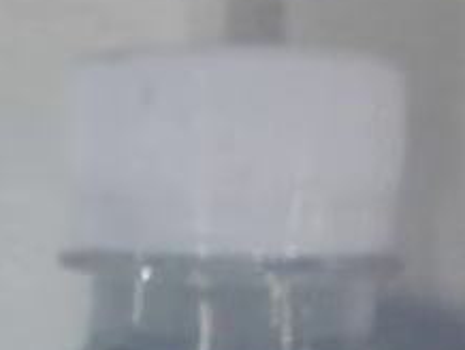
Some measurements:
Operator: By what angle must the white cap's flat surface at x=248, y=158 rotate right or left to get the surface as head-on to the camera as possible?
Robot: turn it 3 degrees right
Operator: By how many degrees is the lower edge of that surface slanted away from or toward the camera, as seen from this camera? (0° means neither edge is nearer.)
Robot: 1 degree toward the camera
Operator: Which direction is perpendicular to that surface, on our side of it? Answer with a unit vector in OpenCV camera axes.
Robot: [-0.07, 0.00, -1.00]
